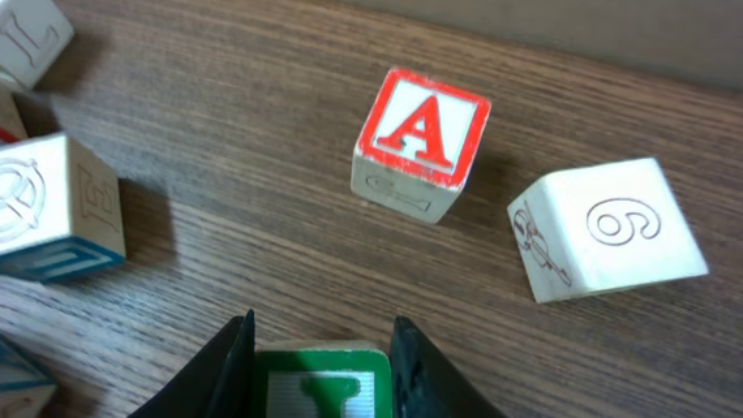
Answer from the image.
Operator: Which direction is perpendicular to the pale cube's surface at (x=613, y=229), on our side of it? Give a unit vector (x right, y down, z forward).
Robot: [-0.05, -0.26, -0.96]
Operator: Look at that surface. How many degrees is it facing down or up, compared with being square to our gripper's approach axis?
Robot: up by 43 degrees
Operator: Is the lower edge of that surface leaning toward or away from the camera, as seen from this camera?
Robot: toward
